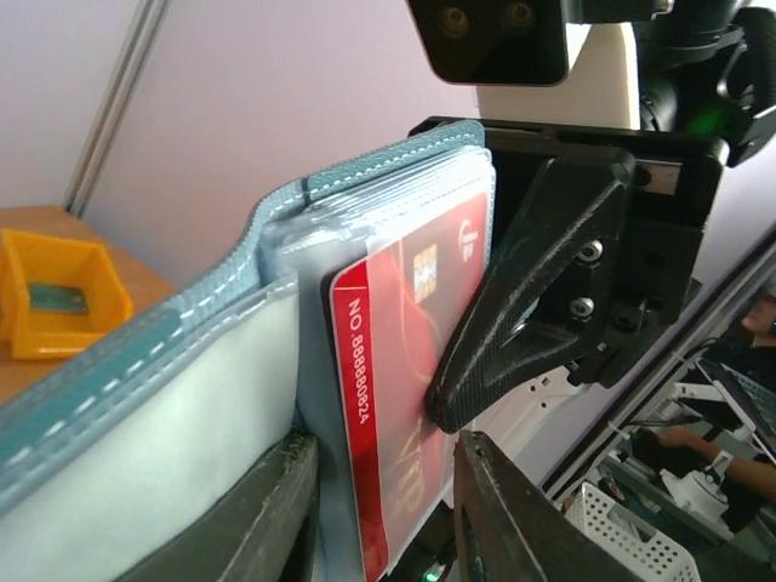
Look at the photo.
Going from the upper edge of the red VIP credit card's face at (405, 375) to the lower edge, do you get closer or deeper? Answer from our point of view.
deeper
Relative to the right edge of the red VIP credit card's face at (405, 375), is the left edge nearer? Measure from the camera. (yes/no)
yes
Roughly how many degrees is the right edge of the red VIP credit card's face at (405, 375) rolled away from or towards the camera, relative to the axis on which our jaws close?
55 degrees away from the camera
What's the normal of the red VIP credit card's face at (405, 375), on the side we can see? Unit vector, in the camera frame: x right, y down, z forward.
[0.82, 0.24, -0.52]
